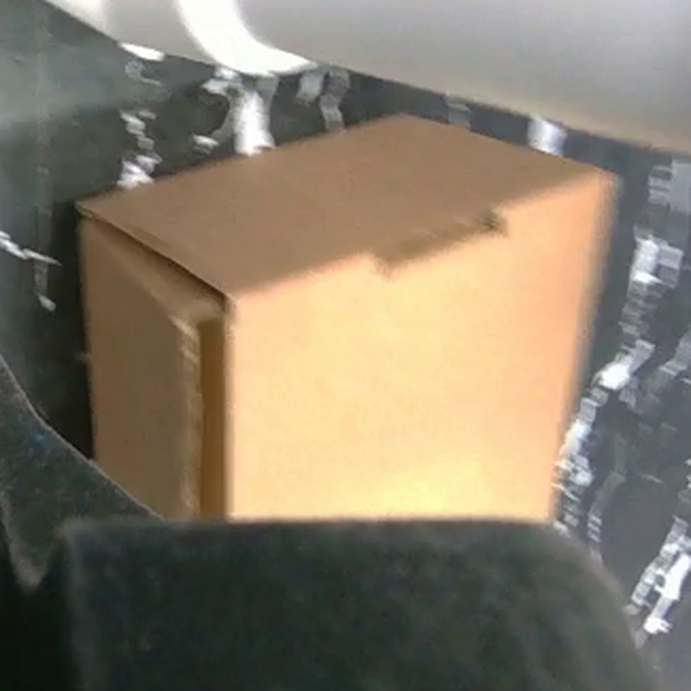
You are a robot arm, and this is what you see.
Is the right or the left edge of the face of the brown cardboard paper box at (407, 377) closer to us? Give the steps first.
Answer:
Normal (right, down, forward): x=0.70, y=0.38, z=-0.60
Result: left
